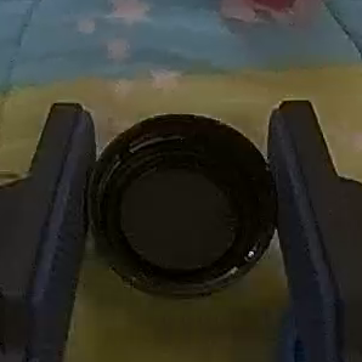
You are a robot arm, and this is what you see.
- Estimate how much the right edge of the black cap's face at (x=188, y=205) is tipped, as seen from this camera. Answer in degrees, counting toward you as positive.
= 1
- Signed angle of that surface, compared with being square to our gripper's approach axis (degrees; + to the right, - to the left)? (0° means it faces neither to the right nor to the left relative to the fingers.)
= -3
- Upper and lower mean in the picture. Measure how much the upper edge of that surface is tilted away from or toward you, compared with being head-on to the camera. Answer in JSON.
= {"direction": "none", "degrees": 0}
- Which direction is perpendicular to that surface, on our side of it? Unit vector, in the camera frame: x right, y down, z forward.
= [-0.03, -0.03, -1.00]
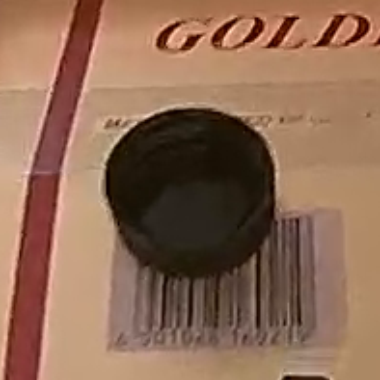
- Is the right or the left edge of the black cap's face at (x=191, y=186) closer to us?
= Right.
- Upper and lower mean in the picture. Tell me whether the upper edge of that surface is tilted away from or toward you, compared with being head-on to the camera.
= Away.
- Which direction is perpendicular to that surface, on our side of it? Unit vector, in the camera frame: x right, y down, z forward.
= [-0.16, -0.48, -0.86]
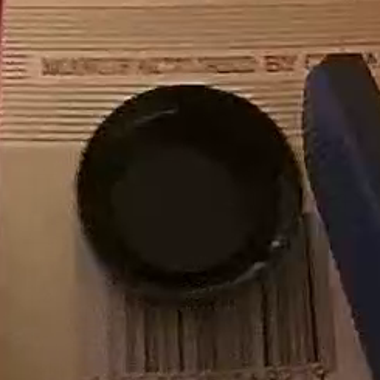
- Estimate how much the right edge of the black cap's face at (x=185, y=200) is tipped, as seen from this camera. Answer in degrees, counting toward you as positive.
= -4
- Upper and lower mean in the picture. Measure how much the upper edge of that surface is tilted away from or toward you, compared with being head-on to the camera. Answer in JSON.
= {"direction": "away", "degrees": 5}
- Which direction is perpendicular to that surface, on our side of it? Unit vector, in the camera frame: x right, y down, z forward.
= [0.08, -0.09, -0.99]
